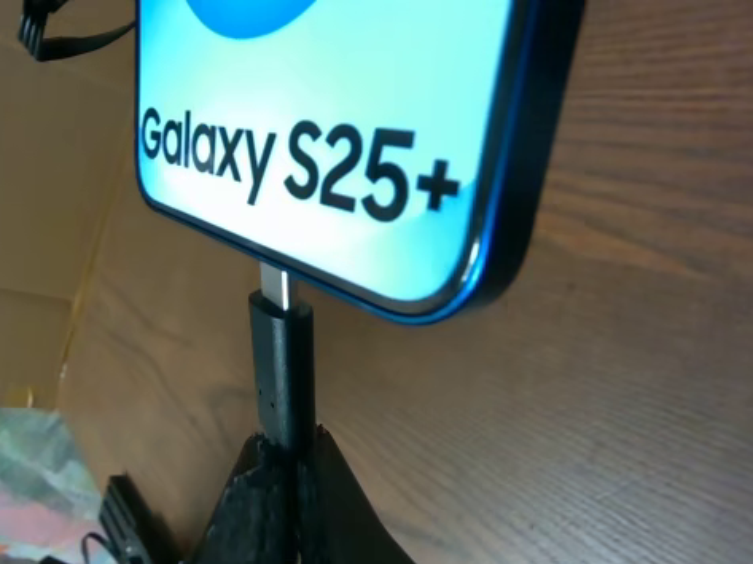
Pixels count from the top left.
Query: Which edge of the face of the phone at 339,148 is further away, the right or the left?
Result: left
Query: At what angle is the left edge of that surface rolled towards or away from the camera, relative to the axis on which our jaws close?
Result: 50 degrees away
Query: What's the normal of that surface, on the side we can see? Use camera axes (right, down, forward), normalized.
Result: [-0.63, 0.10, -0.77]
